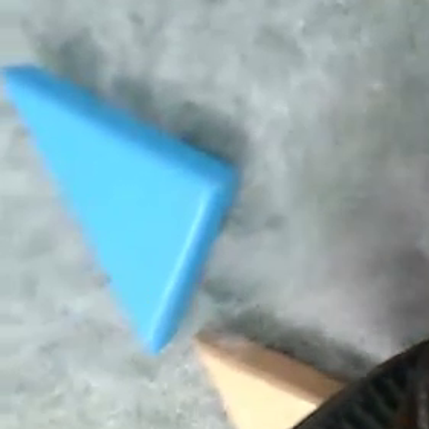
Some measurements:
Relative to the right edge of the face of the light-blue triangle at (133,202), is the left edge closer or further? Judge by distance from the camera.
further

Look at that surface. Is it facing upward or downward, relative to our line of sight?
down

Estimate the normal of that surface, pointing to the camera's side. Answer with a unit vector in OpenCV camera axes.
(-0.42, 0.33, -0.85)

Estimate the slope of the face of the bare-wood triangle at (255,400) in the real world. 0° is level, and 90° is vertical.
7°

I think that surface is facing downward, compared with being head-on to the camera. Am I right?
yes

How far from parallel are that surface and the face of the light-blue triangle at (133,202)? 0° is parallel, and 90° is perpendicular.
6°

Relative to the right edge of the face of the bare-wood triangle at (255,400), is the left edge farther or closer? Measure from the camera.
farther

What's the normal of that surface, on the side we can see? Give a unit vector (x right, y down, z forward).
(-0.50, 0.35, -0.79)

